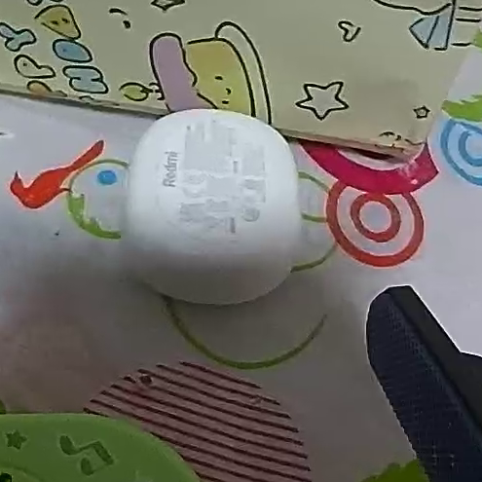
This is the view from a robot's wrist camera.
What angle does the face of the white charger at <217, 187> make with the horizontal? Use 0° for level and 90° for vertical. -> 1°
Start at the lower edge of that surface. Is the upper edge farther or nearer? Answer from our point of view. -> farther
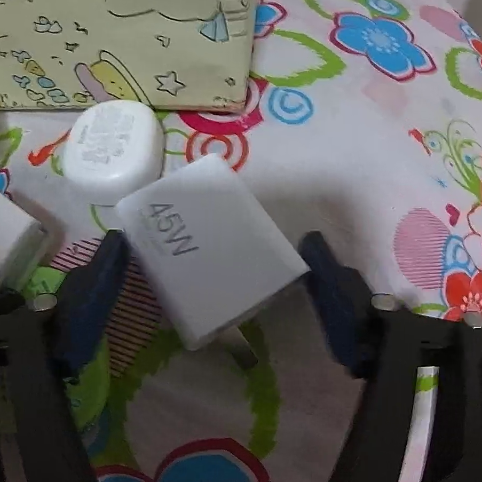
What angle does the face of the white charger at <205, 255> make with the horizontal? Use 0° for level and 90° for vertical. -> 1°
